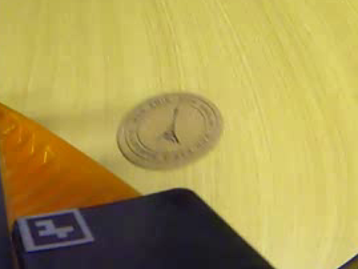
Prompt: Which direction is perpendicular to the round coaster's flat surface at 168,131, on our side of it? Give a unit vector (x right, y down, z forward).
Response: (0.02, -0.48, -0.88)

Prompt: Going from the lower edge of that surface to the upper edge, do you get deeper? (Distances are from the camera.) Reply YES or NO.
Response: YES

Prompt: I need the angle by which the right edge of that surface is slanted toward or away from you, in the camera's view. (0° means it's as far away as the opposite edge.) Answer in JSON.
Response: {"direction": "none", "degrees": 0}

